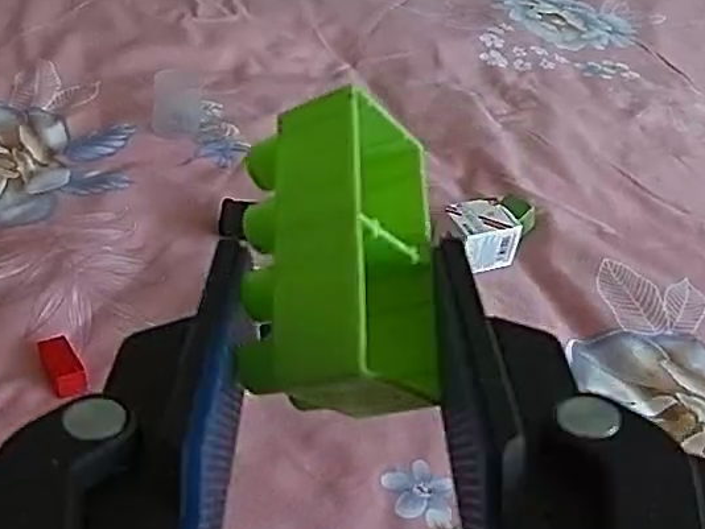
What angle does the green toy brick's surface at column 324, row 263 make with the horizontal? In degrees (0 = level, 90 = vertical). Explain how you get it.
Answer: Normal (right, down, forward): x=-0.36, y=-0.29, z=-0.89
Up: x=0.13, y=-0.74, z=-0.67
Result: 41°
